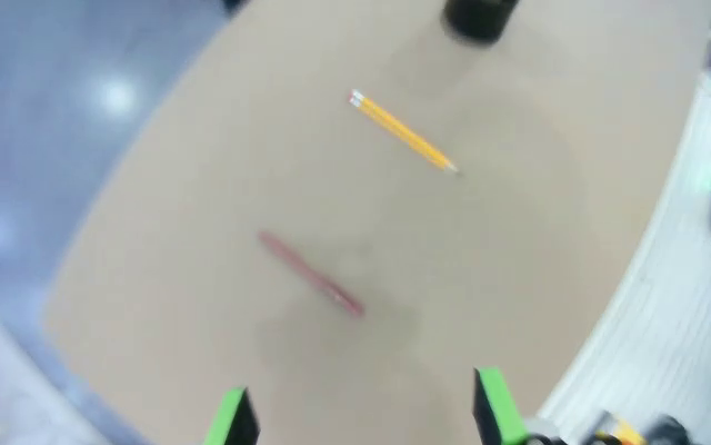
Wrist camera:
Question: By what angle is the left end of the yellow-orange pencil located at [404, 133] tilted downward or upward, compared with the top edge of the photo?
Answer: 37 deg up.

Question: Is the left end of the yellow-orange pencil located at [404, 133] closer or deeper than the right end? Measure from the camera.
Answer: Deeper.

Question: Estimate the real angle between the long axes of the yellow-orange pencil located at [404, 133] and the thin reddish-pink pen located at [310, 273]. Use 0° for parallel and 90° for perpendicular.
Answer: 1 deg.

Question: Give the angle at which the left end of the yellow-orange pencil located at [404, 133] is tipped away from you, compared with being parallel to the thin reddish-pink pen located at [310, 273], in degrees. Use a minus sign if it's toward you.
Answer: 0

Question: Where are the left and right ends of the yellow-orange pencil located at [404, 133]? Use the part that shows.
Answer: [350, 94] and [456, 173]

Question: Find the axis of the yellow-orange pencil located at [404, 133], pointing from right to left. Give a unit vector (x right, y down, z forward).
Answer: (-0.78, -0.62, 0.10)

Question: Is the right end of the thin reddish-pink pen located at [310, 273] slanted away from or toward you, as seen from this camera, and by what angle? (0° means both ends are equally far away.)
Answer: 7 deg toward.

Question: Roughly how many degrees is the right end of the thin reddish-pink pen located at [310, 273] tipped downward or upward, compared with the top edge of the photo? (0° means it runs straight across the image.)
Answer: 38 deg down.

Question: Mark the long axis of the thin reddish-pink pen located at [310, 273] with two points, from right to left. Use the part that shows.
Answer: [362, 314] and [259, 232]

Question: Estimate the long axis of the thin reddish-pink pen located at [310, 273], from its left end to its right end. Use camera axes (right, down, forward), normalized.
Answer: (0.79, 0.60, -0.10)

